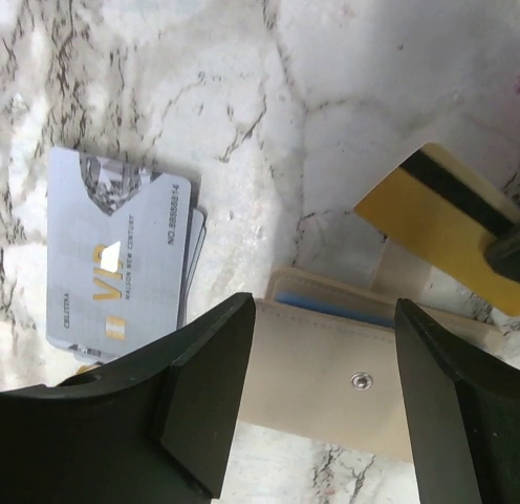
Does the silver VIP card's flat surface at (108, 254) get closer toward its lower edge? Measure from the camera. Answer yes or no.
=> no
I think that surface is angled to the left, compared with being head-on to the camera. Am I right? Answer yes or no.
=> yes
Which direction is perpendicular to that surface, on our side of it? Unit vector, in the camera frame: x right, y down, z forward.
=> (-0.22, 0.37, -0.90)
